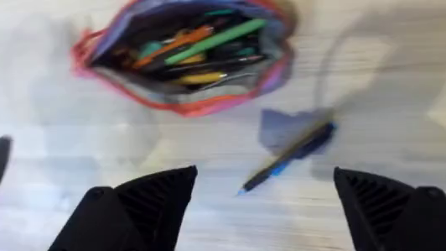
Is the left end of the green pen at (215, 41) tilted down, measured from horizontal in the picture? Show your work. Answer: Ends: left (165, 62); right (265, 19)
Result: Yep.
